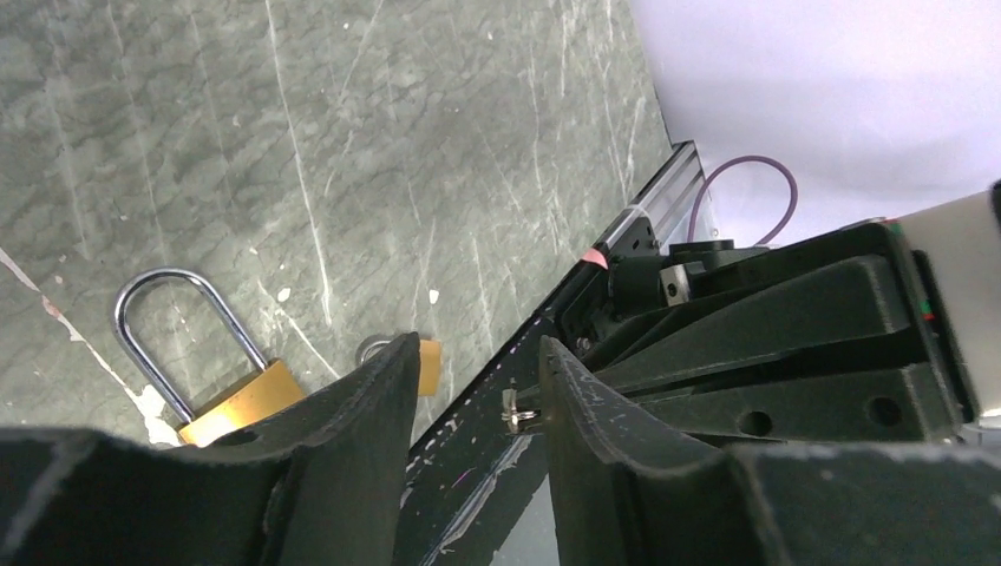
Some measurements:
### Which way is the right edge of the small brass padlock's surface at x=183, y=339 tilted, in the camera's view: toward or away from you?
Away

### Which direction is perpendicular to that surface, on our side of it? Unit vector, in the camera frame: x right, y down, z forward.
(0.73, -0.03, -0.68)

